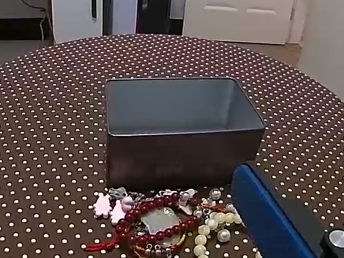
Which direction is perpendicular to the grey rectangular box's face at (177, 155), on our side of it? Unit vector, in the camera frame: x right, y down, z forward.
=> x=0.18, y=0.59, z=-0.79
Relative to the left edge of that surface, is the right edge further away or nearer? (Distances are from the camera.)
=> Further away
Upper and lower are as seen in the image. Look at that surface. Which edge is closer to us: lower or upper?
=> Upper
